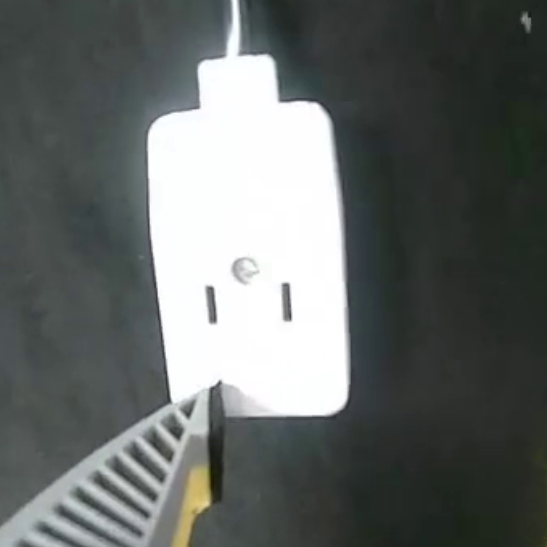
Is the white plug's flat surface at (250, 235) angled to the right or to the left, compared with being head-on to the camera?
to the left
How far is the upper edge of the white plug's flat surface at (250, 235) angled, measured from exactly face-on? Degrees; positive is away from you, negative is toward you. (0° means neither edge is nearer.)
-4
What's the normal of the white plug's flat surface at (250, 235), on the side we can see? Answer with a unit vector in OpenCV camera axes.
x=-0.21, y=0.12, z=-0.97
